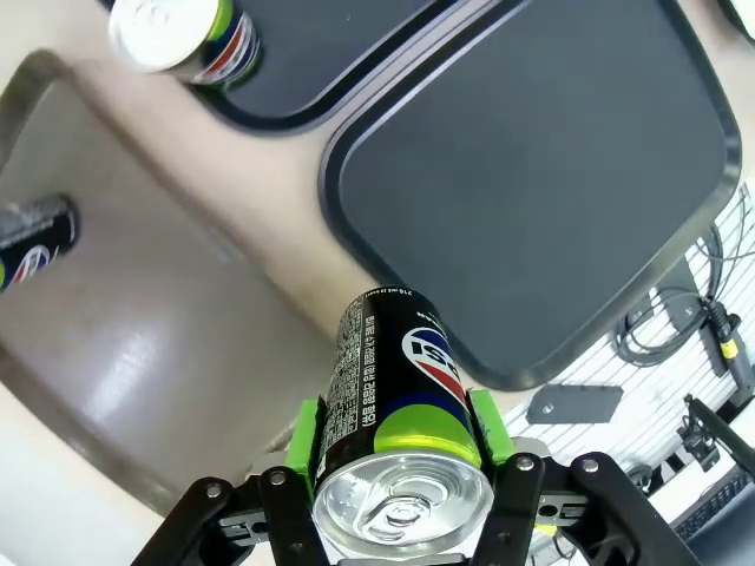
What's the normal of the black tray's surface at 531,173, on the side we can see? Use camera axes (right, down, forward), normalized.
x=0.08, y=0.35, z=-0.93
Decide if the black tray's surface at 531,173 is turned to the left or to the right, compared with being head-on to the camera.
right
